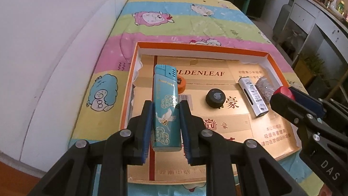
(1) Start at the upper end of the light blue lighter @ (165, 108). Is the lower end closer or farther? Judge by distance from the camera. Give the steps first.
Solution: Ends: lower (167, 151); upper (163, 64)
Axis, upper to lower (right, down, forward): (0.07, 0.89, -0.45)
Result: closer
